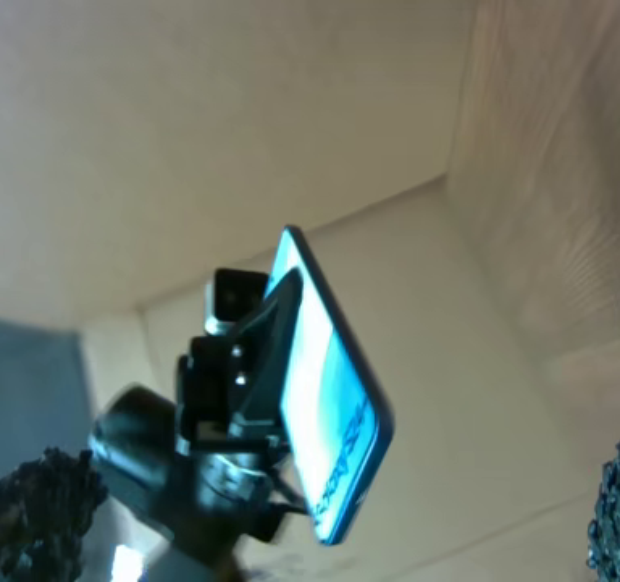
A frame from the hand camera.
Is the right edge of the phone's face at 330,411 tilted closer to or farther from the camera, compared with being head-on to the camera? closer
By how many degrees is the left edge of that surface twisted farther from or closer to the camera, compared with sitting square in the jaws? 64° farther
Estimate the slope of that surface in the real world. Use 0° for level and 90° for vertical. 39°
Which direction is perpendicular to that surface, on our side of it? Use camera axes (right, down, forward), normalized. (-0.93, -0.11, -0.35)
